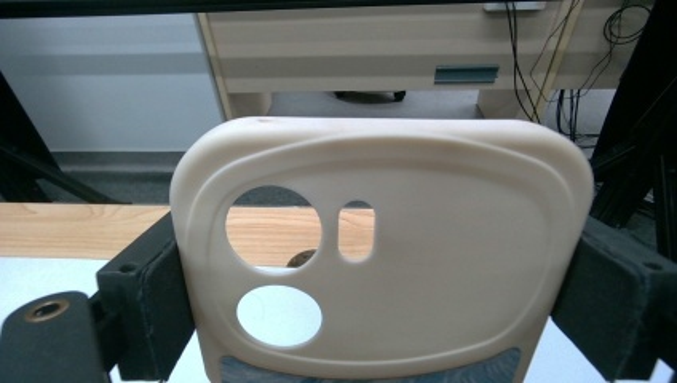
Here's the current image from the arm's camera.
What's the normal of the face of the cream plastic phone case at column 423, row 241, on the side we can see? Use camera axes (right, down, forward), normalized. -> x=0.01, y=0.37, z=-0.93
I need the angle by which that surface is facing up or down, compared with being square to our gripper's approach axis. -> Down by 4 degrees.
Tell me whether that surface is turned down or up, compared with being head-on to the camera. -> Down.
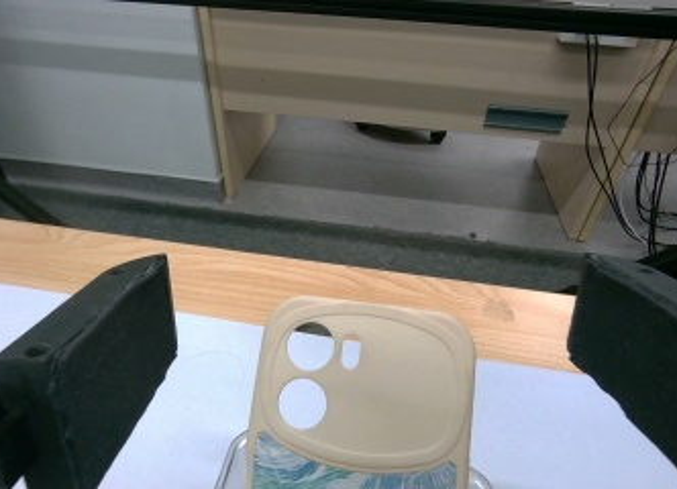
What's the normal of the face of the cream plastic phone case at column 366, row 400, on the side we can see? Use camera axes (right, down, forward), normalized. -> x=-0.08, y=-0.23, z=-0.97
